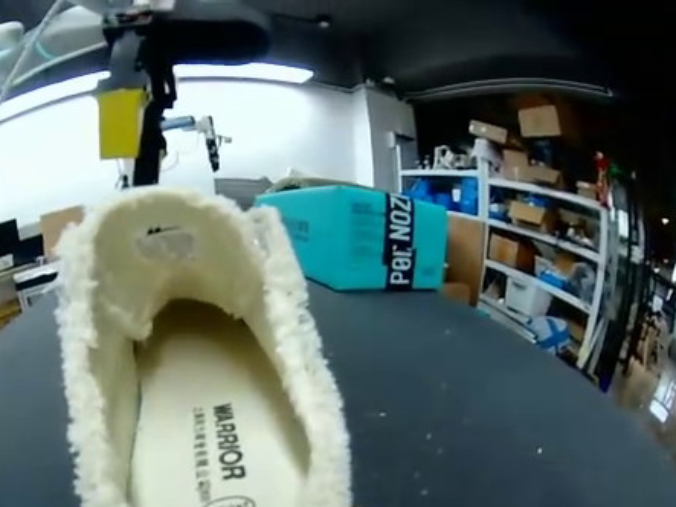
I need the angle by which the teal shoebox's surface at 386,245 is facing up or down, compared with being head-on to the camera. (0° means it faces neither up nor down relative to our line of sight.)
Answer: down by 10 degrees
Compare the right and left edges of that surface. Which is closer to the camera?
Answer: left
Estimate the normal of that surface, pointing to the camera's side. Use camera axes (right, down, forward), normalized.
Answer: x=0.52, y=0.14, z=-0.84
